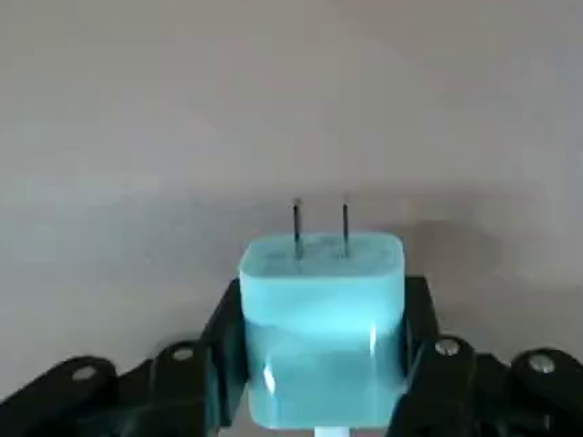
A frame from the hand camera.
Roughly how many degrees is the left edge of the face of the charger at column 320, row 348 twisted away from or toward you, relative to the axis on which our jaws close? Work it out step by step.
Normal (right, down, forward): x=-0.09, y=0.31, z=-0.95
Line between the fingertips: x=0.99, y=0.01, z=-0.14
Result: Toward by 2 degrees.
